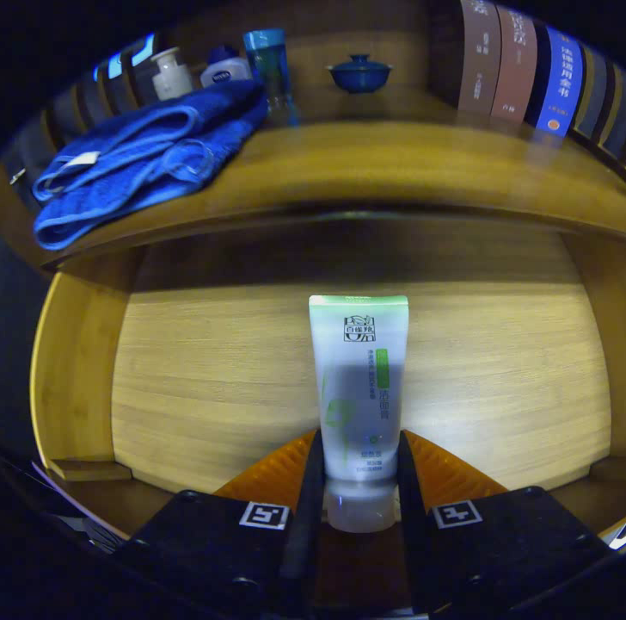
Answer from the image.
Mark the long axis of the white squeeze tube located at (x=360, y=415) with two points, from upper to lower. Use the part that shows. (x=357, y=294) and (x=364, y=533)
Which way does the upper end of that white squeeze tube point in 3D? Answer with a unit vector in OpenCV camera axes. (-0.02, -1.00, 0.06)
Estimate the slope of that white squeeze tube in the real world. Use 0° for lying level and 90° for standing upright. 18 degrees
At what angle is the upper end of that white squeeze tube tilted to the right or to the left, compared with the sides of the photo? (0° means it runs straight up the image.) to the left by 2 degrees
